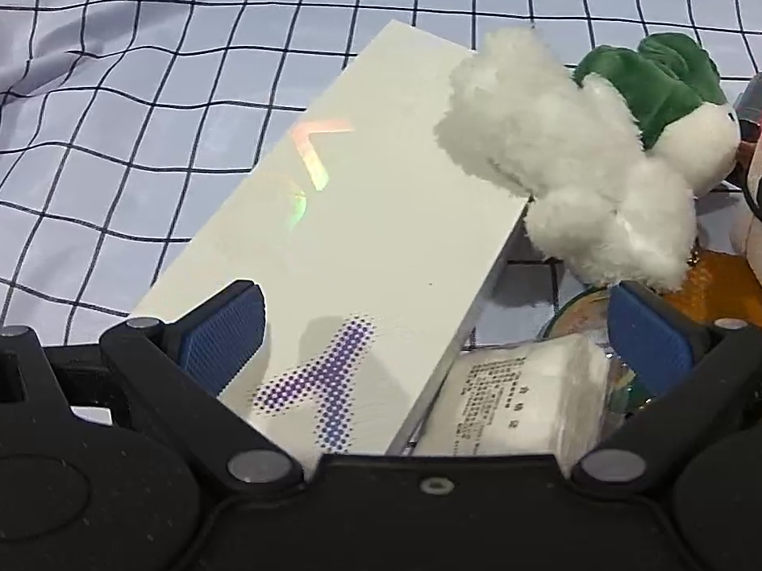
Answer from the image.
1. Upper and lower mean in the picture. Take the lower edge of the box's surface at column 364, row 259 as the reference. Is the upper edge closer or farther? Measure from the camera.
farther
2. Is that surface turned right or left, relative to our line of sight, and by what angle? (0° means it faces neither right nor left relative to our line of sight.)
1° left
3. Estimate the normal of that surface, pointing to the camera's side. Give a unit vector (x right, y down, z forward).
x=0.00, y=-0.44, z=-0.90
